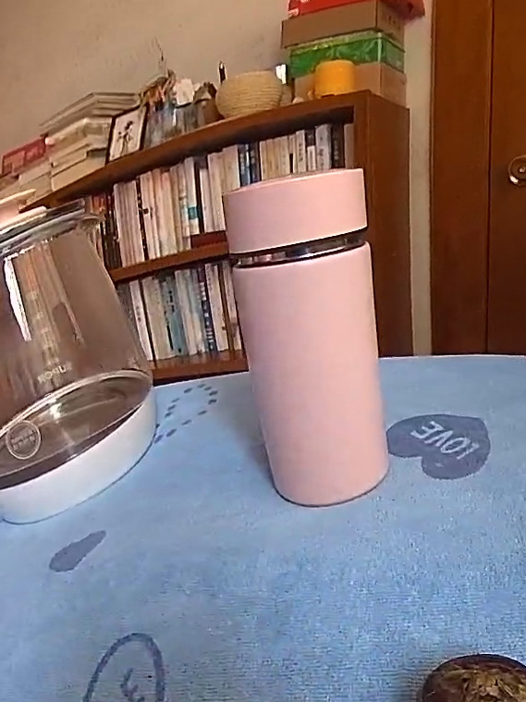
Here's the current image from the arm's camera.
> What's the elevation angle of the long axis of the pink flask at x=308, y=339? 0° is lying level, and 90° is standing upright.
87 degrees
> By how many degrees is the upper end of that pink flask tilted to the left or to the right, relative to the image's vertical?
9 degrees left
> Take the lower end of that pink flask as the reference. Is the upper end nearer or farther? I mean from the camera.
nearer
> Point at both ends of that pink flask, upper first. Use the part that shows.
x=286, y=177 and x=340, y=502
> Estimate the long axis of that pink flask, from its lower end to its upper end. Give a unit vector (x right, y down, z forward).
x=-0.23, y=-0.94, z=-0.26
